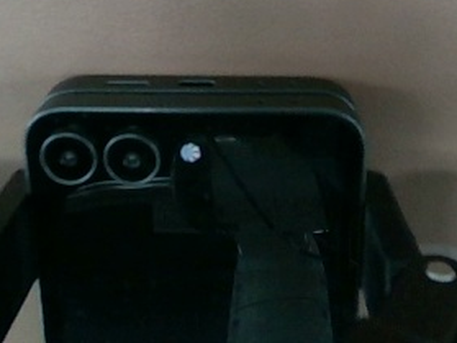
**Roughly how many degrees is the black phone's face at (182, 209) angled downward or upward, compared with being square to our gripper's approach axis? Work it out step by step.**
Normal (right, down, forward): x=-0.04, y=0.49, z=-0.87
Fingers: x=0.02, y=-0.40, z=0.92
Result: 6° downward

